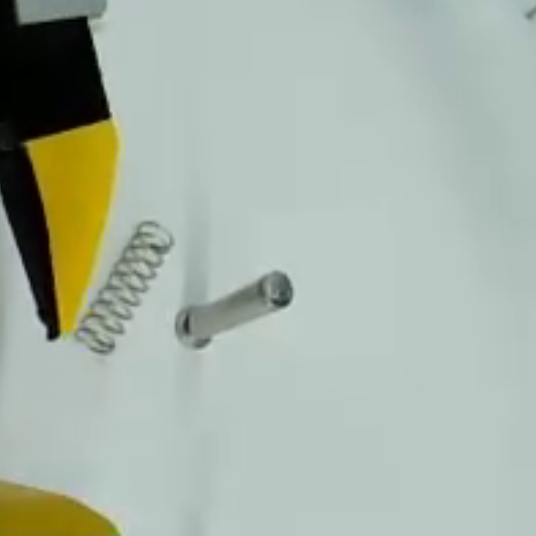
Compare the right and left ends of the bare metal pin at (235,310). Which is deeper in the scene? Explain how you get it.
Ends: left (178,335); right (291,284)
Axis, right to left (right, down, forward): (-0.56, 0.28, 0.78)
Result: Left

